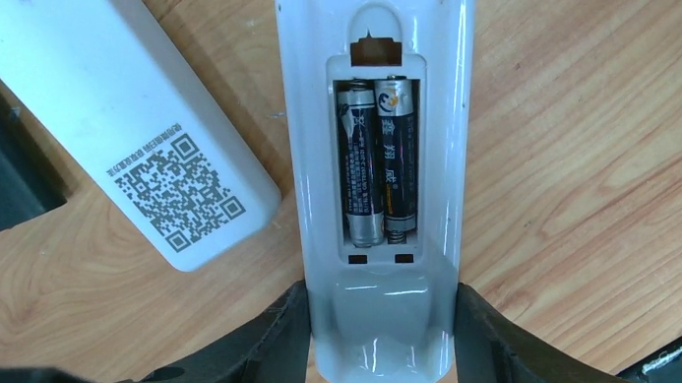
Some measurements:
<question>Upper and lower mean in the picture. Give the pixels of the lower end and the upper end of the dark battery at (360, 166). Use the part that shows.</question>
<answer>(366, 247) and (354, 80)</answer>
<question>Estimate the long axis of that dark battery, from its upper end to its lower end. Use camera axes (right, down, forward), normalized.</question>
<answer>(0.08, 0.96, 0.26)</answer>
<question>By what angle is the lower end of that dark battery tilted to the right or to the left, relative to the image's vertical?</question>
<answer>4 degrees to the right</answer>
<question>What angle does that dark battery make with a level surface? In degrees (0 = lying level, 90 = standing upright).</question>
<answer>2 degrees</answer>
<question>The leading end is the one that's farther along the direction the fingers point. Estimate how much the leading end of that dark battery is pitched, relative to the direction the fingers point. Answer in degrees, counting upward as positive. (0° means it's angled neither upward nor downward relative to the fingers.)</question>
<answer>61</answer>
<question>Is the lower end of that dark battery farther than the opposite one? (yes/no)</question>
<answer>yes</answer>
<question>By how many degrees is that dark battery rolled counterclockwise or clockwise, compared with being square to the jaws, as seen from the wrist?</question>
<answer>4 degrees counterclockwise</answer>
